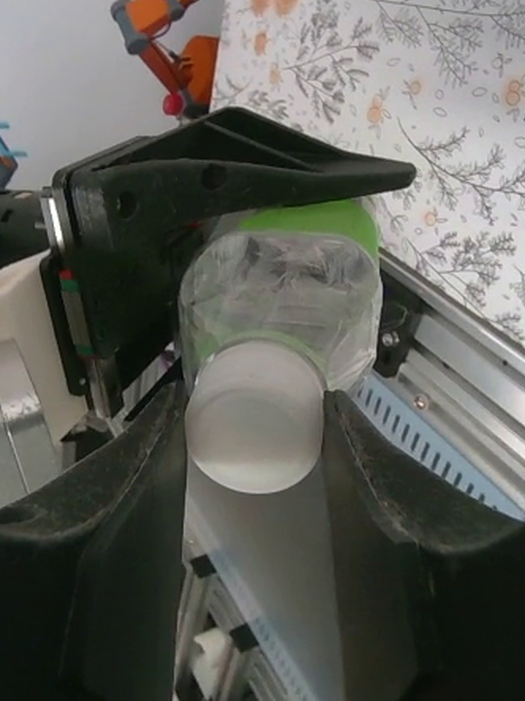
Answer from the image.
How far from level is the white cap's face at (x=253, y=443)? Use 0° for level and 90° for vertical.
58 deg
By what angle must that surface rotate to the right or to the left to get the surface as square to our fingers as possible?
turn it left by 1 deg
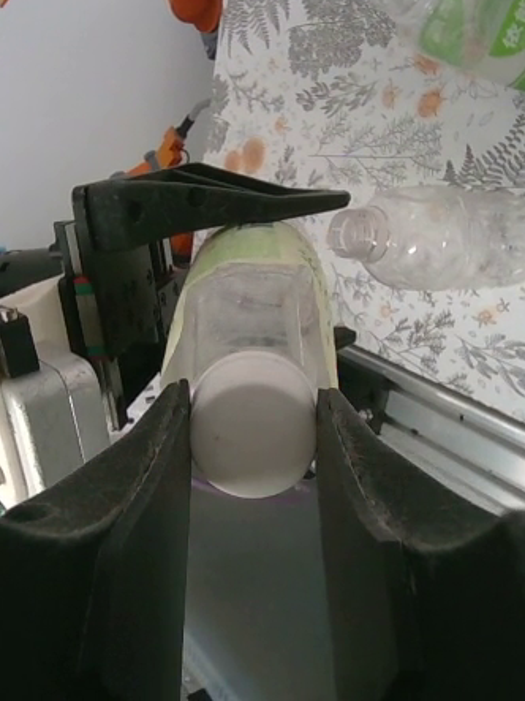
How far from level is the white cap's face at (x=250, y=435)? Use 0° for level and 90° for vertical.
58 deg
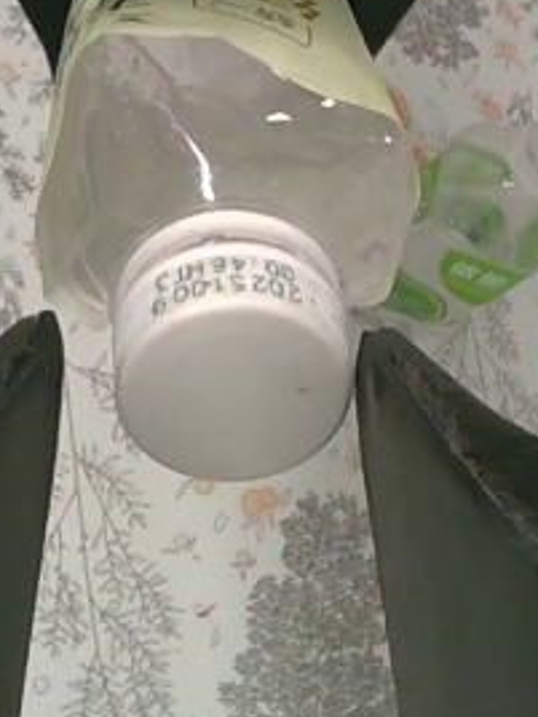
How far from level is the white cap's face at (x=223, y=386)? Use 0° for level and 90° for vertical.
59 deg
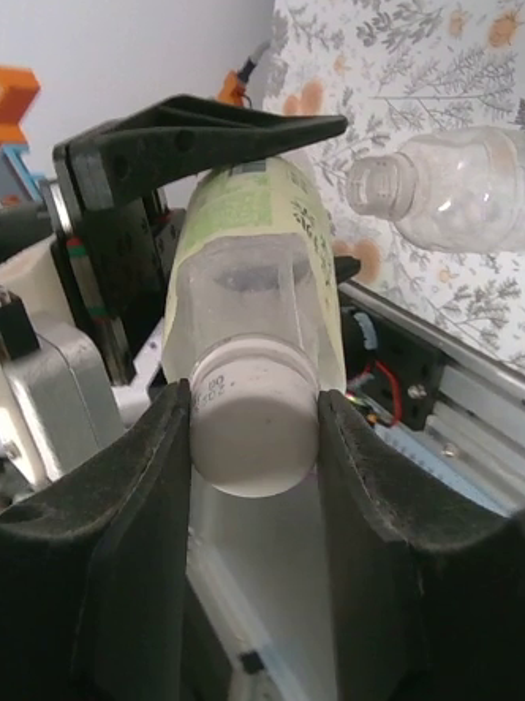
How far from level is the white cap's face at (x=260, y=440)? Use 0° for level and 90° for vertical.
65 deg
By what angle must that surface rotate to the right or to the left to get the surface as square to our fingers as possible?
turn it left by 2 deg
